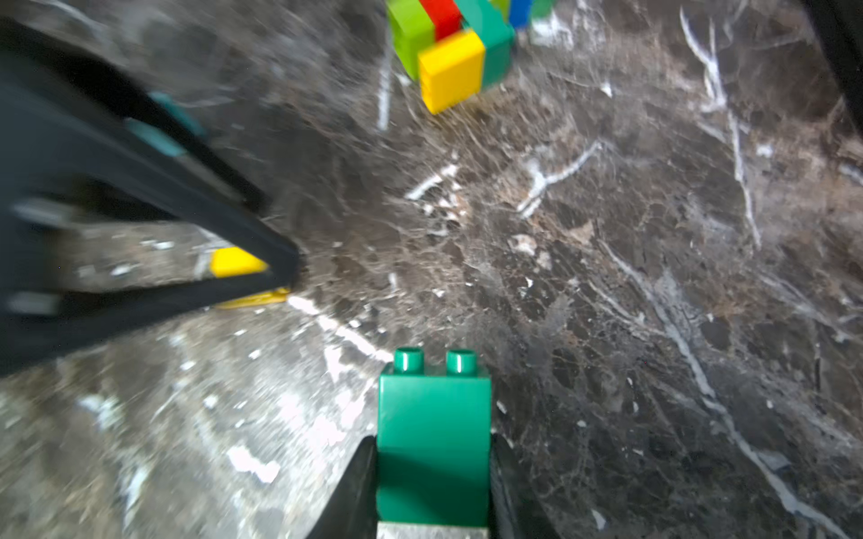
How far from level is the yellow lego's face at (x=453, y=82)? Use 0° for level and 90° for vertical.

90°

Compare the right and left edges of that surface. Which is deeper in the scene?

right

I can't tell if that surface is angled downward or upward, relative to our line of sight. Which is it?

down

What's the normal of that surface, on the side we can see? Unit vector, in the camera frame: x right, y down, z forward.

(0.43, 0.86, -0.27)

